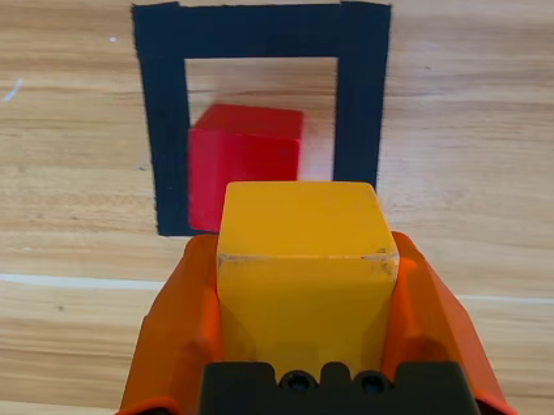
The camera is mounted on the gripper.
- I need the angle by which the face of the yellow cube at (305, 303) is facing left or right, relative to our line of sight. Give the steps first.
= Normal (right, down, forward): (0.02, 0.42, -0.91)
Result: Right by 5 degrees.
